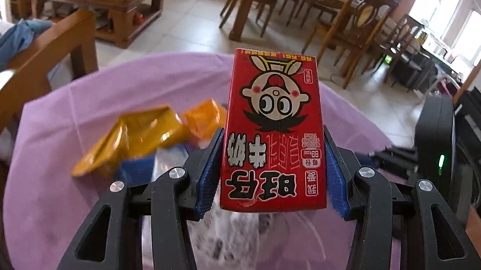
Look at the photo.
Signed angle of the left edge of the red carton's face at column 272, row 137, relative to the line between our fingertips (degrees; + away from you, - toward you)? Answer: -5
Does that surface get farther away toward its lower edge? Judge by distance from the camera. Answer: No.
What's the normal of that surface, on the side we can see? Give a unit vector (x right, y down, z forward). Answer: [-0.02, -0.29, -0.96]
